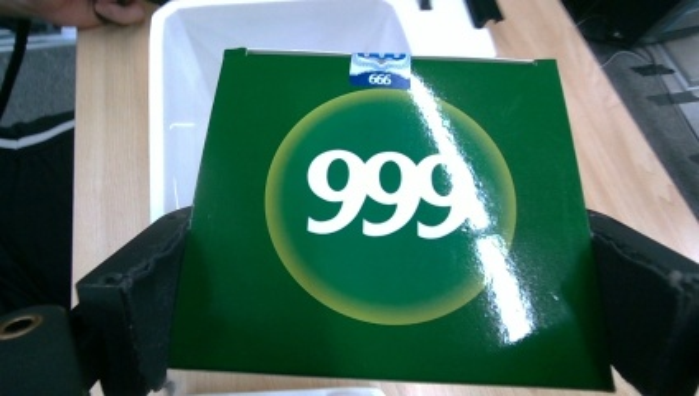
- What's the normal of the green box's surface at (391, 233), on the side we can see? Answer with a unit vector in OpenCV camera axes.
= (0.00, -0.29, -0.96)
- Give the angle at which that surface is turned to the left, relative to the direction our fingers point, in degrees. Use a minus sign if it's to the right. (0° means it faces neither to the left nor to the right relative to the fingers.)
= 1
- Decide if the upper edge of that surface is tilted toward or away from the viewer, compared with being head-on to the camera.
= Away from the viewer
